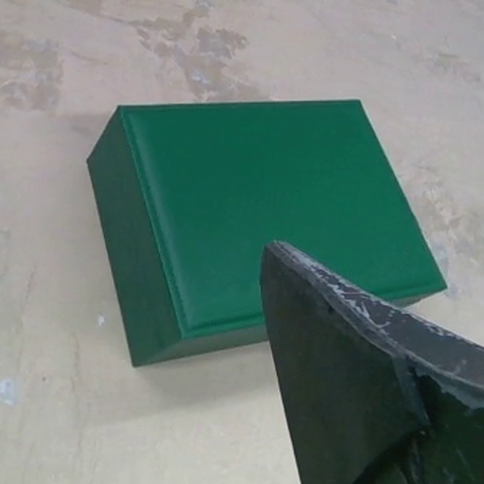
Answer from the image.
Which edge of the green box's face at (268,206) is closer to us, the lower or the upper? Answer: lower
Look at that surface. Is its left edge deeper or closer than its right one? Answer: closer
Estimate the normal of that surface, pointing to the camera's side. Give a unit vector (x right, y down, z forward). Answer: [0.46, -0.37, -0.81]
